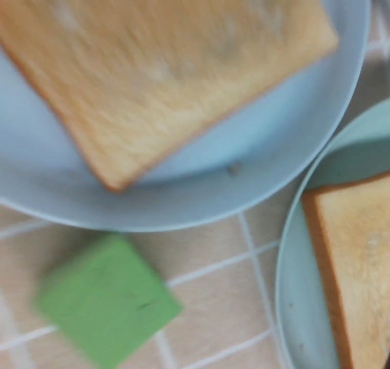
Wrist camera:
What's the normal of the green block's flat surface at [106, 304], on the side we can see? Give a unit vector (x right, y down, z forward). x=0.18, y=0.10, z=-0.98
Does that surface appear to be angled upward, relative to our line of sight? no
